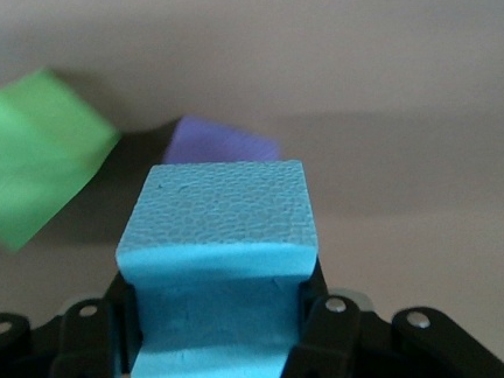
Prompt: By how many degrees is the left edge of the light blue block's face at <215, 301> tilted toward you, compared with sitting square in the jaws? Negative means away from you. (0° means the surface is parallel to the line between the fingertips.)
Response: -1

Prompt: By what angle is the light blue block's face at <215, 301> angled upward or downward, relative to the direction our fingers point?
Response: 4° down

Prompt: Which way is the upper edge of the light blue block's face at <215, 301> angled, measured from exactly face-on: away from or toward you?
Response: toward

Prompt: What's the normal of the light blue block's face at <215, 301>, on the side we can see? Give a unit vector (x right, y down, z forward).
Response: x=-0.01, y=0.37, z=-0.93

